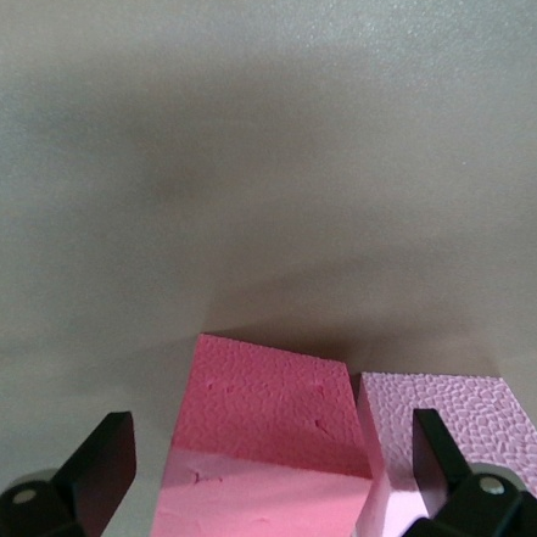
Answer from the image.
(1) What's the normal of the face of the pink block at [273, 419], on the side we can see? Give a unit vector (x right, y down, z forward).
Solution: x=0.22, y=-0.87, z=-0.44
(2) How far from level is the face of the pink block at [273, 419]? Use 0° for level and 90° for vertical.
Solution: 87 degrees
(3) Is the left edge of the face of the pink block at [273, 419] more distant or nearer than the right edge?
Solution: Nearer
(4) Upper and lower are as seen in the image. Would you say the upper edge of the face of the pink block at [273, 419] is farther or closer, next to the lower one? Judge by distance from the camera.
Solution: Farther
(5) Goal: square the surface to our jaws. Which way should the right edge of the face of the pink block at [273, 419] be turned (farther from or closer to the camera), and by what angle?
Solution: Turn it closer to the camera by 15 degrees
